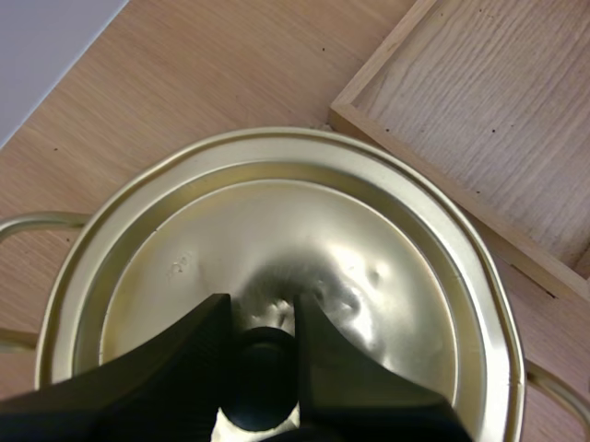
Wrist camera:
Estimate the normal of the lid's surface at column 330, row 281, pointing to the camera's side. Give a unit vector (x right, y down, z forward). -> (-0.10, -0.03, -0.99)
